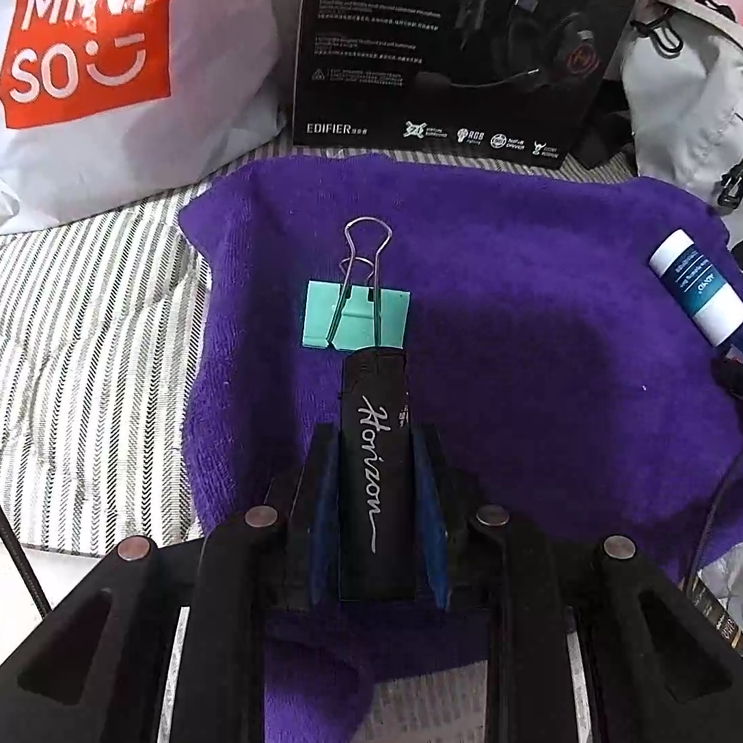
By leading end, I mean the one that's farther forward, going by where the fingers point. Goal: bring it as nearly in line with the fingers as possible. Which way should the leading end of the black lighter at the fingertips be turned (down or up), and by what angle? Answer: Turn it down by 46°
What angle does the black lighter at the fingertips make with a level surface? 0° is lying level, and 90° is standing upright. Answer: 4°
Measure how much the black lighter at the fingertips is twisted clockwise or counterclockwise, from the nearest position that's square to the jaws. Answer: Counterclockwise by 1°
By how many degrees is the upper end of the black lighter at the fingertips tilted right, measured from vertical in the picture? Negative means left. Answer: -1
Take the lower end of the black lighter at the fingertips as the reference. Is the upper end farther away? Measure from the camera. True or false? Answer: True
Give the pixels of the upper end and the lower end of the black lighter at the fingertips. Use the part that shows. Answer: <374, 345> and <380, 602>
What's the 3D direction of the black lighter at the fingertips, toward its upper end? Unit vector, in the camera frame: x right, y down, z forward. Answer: [-0.02, -0.92, 0.39]
